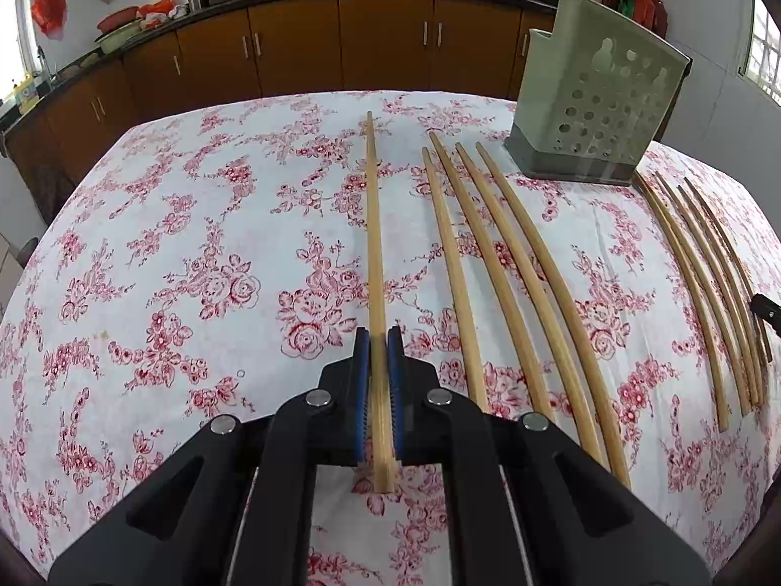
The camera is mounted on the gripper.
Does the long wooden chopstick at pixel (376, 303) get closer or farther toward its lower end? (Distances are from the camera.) Closer
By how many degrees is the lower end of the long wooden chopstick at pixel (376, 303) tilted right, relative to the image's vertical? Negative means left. 2
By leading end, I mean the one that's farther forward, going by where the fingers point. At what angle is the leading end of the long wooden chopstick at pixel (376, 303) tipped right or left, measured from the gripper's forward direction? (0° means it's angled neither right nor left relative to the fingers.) 2 deg left
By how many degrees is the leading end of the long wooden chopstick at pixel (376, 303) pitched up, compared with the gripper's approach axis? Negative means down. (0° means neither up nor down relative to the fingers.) 35
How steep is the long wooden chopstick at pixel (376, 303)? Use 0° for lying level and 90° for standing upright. 1 deg
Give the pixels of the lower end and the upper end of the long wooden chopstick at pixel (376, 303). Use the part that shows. (384, 493) and (369, 111)
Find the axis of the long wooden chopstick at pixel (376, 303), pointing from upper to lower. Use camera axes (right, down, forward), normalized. [0.06, 0.84, -0.55]
